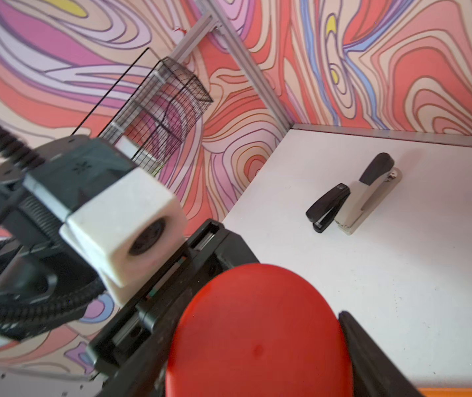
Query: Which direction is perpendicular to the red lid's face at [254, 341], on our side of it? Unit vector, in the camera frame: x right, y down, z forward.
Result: (-0.07, -0.56, -0.82)
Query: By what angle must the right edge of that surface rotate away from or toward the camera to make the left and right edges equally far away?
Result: 0 degrees
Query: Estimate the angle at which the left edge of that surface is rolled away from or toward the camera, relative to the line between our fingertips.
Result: 1 degree toward the camera
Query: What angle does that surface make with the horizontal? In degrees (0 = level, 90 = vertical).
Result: 38 degrees
